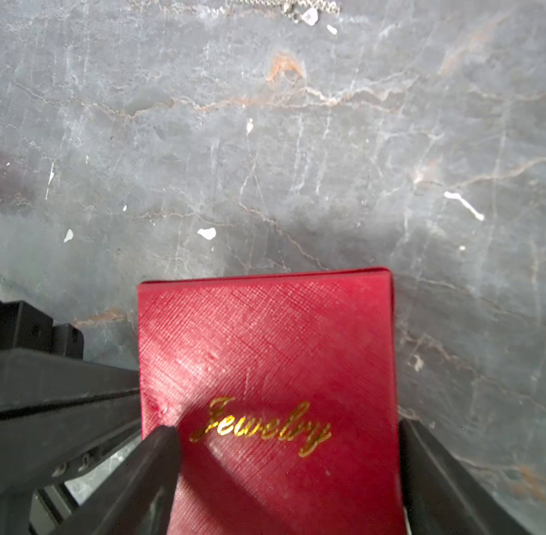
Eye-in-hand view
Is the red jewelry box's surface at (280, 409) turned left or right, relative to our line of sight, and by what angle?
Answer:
13° left.
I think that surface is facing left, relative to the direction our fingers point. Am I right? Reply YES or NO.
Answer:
YES
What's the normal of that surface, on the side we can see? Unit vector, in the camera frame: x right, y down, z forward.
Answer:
x=-0.24, y=-0.08, z=-0.97
